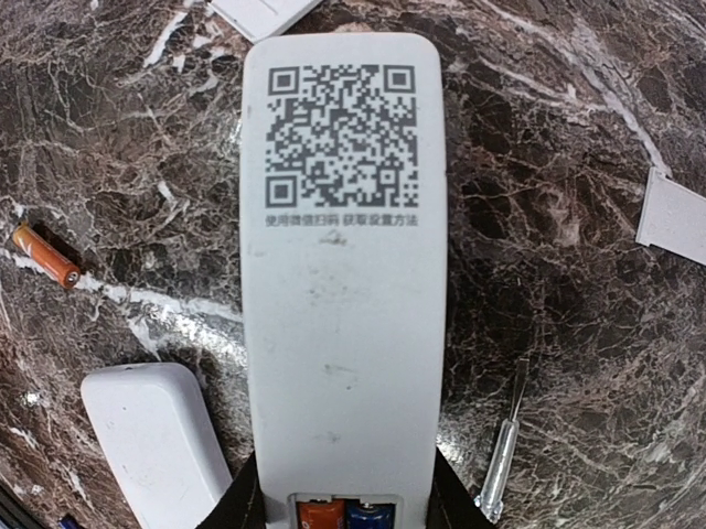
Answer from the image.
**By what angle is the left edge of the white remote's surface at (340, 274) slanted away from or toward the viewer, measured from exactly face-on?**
away from the viewer by 3 degrees

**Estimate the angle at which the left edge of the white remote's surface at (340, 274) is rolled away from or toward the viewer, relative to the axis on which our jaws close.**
away from the viewer by 2 degrees

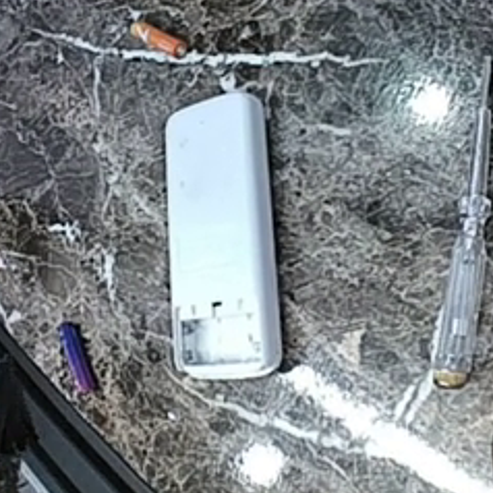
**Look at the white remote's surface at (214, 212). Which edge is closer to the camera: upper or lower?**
the lower edge

